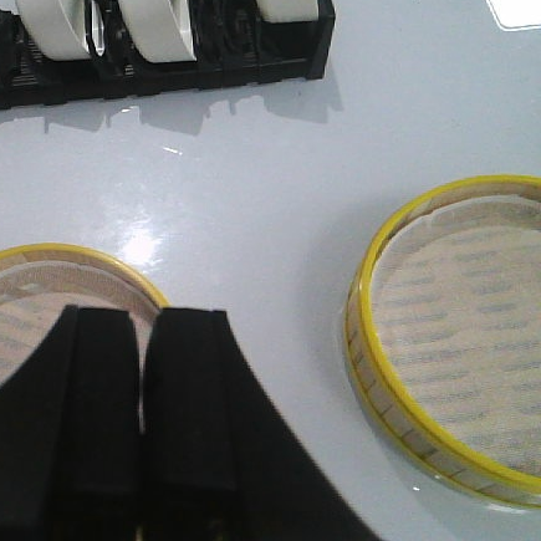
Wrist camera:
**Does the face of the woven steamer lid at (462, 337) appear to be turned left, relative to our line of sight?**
no

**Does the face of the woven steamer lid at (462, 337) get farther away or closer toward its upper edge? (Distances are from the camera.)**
farther away

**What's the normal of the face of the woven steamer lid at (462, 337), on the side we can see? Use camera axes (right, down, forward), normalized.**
[0.07, -0.43, -0.90]

